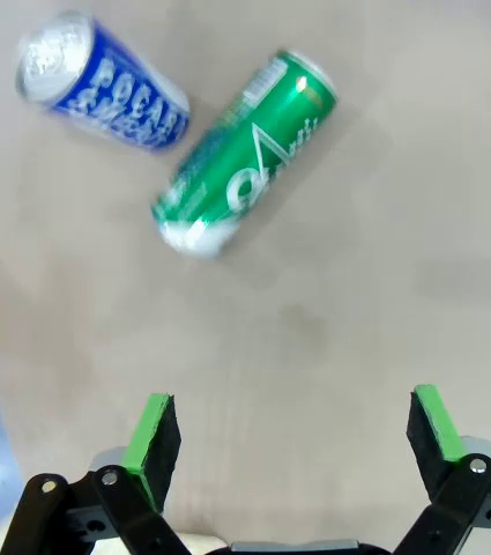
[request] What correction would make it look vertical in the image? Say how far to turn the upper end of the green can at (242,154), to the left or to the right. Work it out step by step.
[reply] Ends: upper (315,65); lower (174,247)
Result: turn it 38° to the left
